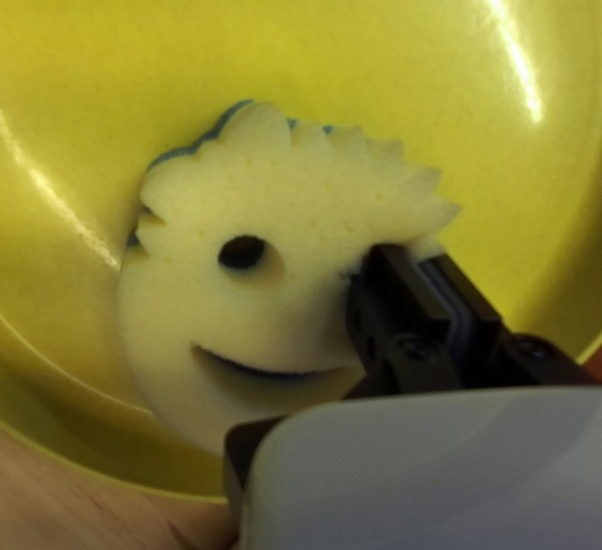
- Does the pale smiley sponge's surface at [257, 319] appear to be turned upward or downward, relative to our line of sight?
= downward
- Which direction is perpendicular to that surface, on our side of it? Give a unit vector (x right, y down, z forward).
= [0.13, 0.37, -0.92]
